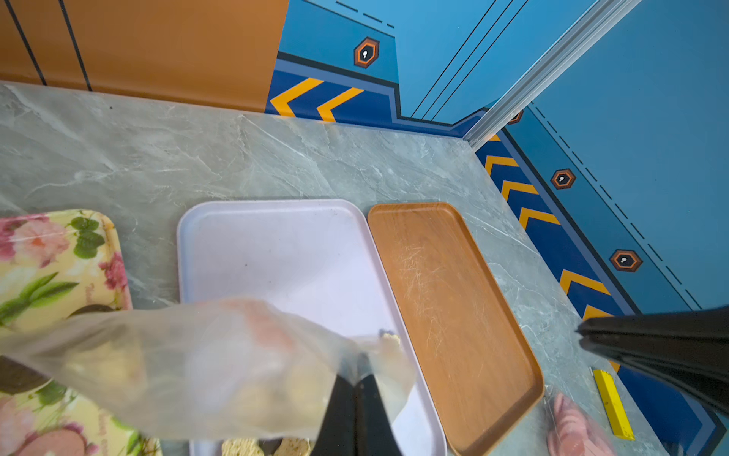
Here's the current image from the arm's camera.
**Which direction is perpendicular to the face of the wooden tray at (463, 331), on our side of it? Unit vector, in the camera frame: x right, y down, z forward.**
(0.48, -0.48, -0.73)

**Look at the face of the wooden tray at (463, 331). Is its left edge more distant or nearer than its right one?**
Nearer

